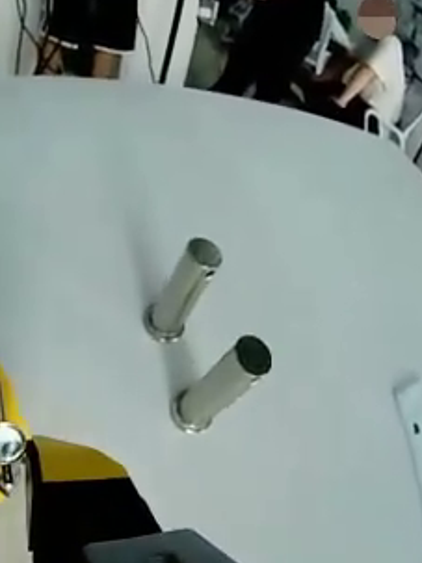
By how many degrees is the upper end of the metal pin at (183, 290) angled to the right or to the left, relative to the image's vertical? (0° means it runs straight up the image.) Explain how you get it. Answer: Ends: upper (210, 240); lower (155, 338)
Result: 29 degrees to the right
